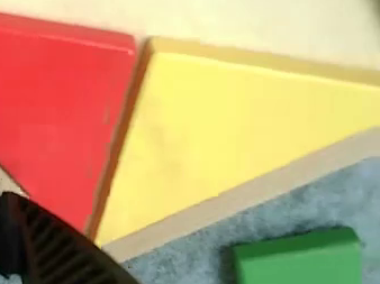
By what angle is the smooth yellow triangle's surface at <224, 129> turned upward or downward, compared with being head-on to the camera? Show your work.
Normal (right, down, forward): [0.17, 0.61, -0.77]
Result: 37 degrees downward

